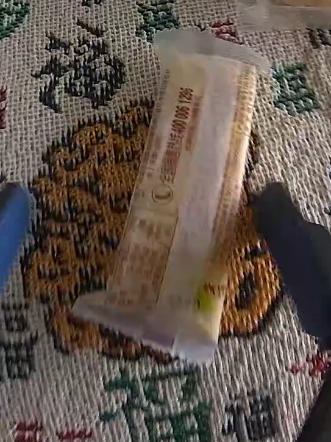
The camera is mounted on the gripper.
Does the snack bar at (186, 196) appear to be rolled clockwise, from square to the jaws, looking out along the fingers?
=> yes
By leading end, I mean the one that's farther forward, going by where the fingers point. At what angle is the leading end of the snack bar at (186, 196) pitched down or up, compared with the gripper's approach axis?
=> 50° up
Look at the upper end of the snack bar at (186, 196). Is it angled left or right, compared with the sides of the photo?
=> right
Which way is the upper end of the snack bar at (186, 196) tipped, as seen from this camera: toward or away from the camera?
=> away from the camera
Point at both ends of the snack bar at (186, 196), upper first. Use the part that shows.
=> (210, 32) and (154, 358)
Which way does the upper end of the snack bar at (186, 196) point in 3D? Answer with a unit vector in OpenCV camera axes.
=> [0.18, -0.98, 0.09]
